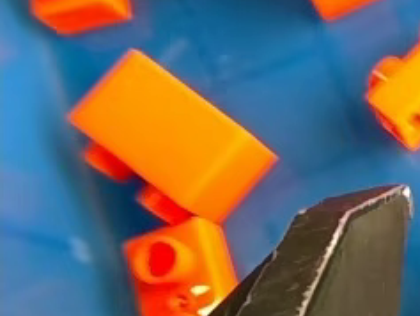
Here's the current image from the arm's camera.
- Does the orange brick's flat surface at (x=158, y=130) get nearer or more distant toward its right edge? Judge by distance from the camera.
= nearer
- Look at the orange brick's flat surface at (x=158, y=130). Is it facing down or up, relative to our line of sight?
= up
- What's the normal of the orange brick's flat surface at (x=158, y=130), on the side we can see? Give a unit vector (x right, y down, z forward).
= x=-0.40, y=-0.29, z=-0.87
